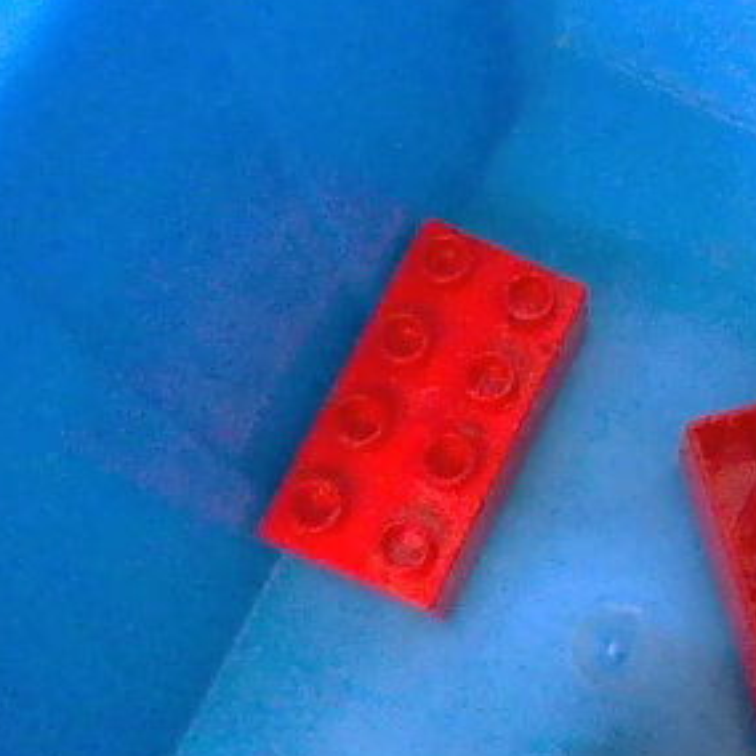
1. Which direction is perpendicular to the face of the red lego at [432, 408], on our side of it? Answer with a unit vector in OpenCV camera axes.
[-0.14, -0.34, -0.93]
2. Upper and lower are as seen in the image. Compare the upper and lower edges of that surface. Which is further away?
upper
